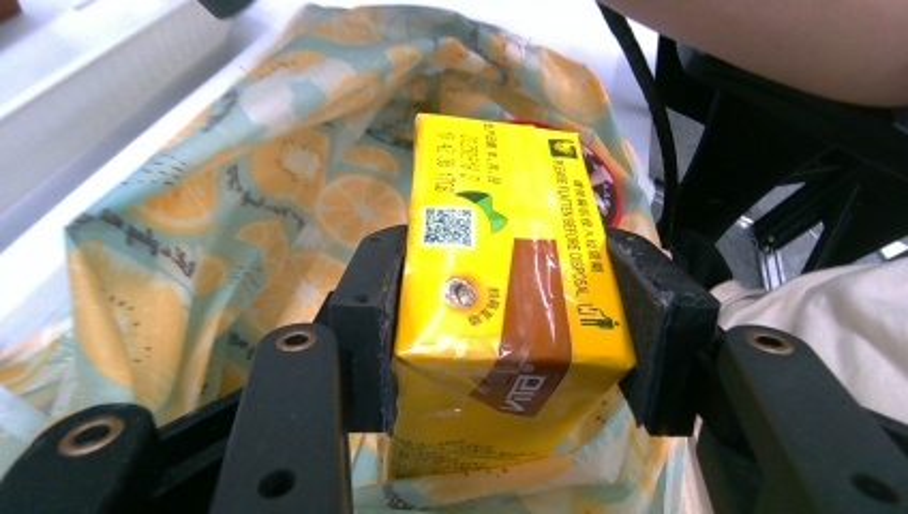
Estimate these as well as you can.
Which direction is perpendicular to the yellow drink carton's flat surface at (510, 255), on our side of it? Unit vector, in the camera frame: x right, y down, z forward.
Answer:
(0.12, -0.60, -0.79)
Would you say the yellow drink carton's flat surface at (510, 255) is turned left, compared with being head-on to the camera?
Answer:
No
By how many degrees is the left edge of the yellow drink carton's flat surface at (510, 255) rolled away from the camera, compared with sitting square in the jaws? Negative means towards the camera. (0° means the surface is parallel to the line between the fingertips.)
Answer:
-7
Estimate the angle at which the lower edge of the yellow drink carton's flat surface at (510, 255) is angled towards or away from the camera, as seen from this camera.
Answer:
Towards by 38 degrees
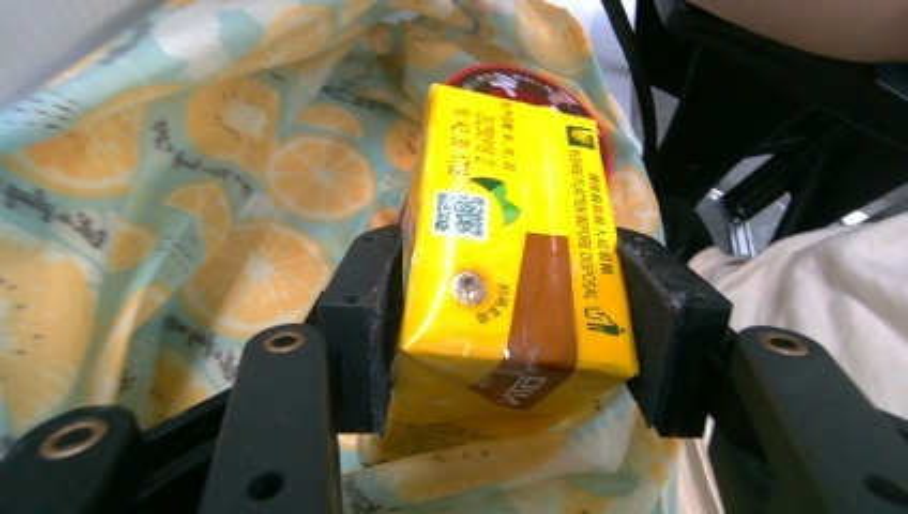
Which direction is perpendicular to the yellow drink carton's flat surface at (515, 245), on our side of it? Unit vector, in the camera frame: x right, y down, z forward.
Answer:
(0.22, -0.51, -0.83)
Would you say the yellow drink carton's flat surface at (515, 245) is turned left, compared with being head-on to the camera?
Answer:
No
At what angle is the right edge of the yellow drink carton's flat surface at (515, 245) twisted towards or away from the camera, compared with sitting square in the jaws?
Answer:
Away by 13 degrees
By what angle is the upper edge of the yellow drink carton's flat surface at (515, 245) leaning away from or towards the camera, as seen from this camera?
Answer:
Away by 34 degrees
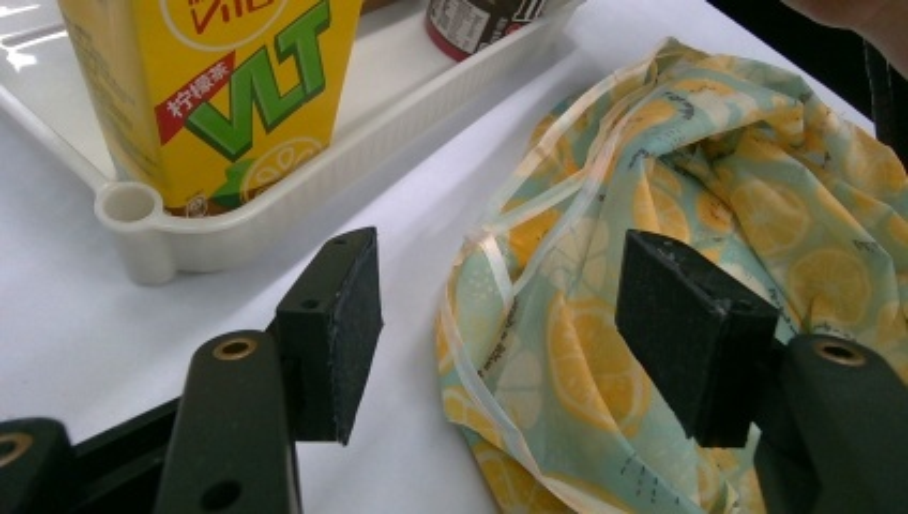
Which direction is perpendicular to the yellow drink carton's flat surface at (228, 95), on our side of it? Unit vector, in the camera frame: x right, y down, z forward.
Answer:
(0.69, 0.70, -0.17)
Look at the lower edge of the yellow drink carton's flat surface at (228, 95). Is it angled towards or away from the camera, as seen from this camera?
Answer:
Away
